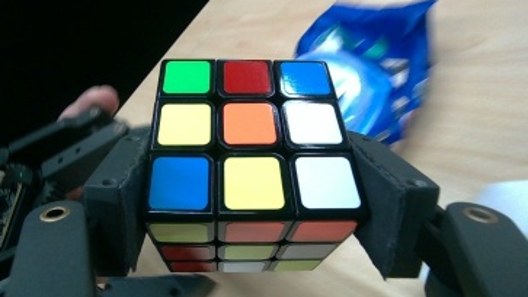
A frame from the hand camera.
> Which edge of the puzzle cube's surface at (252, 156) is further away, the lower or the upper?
upper
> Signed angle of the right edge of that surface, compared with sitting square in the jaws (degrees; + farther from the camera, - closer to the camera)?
1
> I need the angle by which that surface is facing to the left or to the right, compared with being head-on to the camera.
right by 8 deg
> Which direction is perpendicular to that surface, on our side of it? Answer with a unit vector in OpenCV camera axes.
[0.15, -0.52, -0.84]
